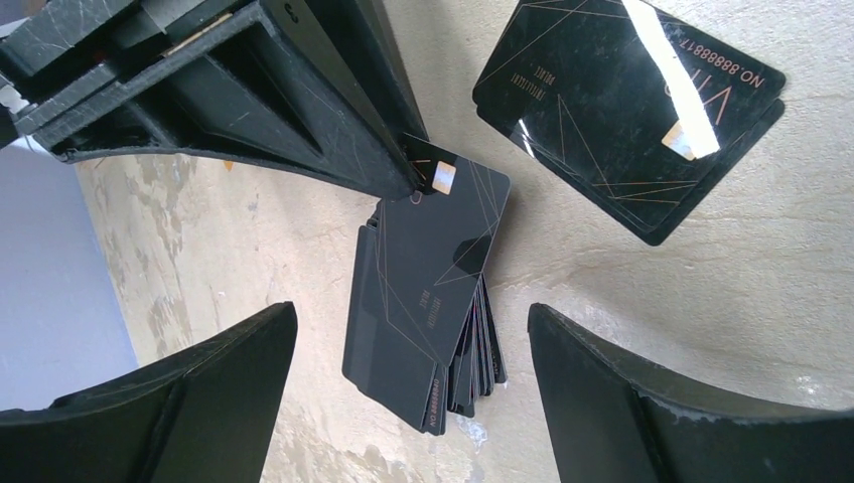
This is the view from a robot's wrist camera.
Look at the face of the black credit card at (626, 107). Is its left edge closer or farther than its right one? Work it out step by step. Normal (right, down, forward): x=-0.61, y=0.18, z=-0.77
Result: Farther
